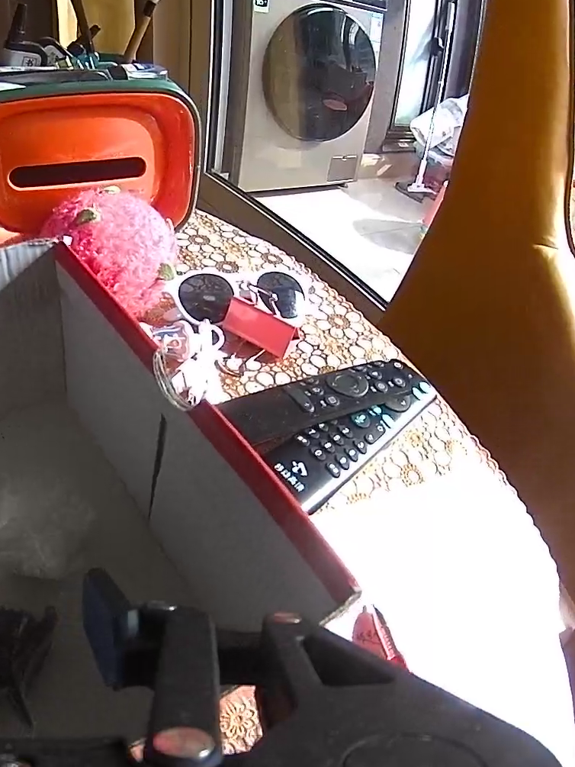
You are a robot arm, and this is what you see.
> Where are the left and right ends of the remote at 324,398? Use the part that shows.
225,432 and 421,363
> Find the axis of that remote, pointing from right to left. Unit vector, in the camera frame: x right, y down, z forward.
[-0.82, 0.26, -0.50]
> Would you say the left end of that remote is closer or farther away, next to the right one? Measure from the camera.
closer
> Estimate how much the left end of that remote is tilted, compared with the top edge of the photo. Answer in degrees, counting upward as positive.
-19
